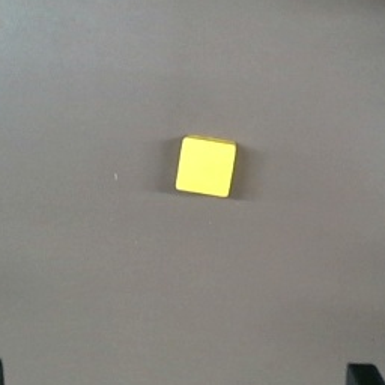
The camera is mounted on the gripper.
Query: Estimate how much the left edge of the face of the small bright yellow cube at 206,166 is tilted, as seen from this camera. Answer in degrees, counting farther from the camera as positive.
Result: 2
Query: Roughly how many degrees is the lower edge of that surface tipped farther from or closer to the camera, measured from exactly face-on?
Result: 6° farther from the camera.
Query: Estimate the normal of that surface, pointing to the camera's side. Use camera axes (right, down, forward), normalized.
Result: x=-0.06, y=0.16, z=-0.99
